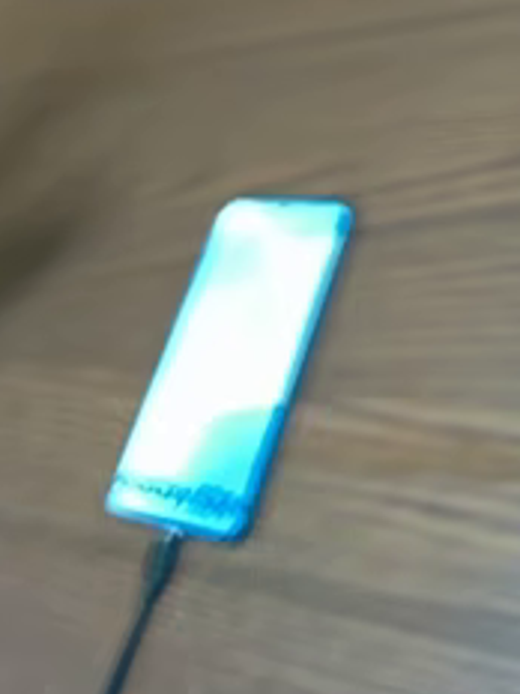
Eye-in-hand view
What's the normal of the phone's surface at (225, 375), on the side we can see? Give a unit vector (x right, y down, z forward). x=-0.52, y=-0.42, z=-0.74
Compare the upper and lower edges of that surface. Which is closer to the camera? lower
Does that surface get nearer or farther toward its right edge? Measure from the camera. nearer
